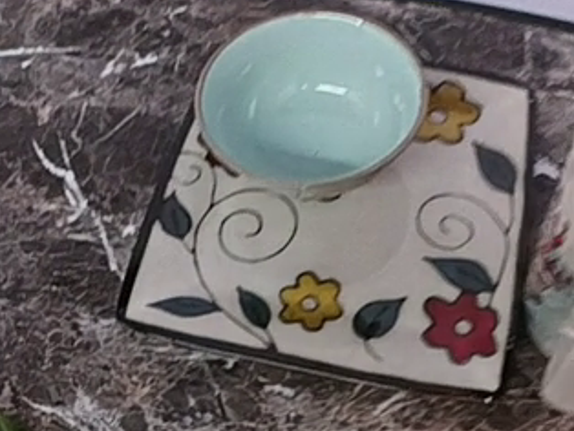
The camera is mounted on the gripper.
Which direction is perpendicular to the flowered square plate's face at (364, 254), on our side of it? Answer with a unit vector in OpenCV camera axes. [-0.12, -0.50, -0.86]
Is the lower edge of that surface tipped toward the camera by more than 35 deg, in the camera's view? no
